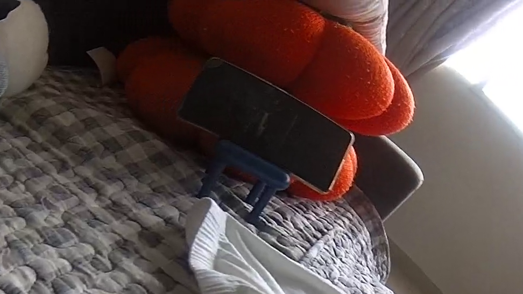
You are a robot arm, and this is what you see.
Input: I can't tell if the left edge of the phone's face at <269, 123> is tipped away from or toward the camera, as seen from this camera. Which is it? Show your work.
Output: Normal (right, down, forward): x=0.31, y=-0.23, z=-0.92
Result: toward
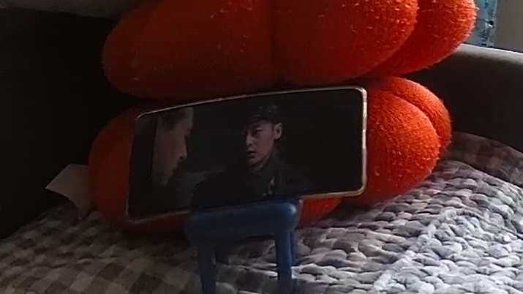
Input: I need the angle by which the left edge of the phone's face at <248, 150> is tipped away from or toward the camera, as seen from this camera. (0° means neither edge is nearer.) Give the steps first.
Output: Normal (right, down, forward): x=-0.13, y=-0.33, z=-0.93
Result: 9° away
